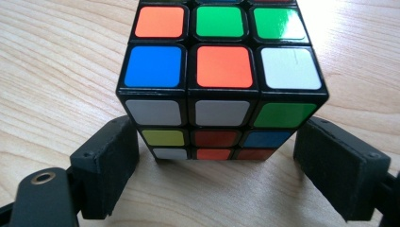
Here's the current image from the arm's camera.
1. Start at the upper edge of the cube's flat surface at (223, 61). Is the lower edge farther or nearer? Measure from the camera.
nearer
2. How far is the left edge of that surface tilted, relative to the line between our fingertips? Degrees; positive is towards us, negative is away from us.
0
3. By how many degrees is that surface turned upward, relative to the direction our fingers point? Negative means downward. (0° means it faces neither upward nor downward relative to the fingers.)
44
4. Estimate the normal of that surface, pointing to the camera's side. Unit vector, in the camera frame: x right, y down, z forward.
(0.01, -0.45, -0.89)
